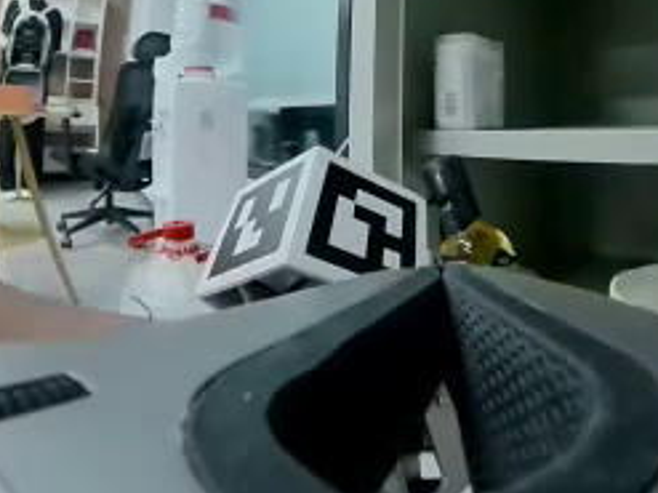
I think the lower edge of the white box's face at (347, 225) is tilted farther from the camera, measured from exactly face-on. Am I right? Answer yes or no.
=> No
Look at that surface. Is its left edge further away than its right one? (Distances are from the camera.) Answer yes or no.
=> No
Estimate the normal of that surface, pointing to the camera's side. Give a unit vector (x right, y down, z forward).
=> [0.44, -0.42, -0.79]
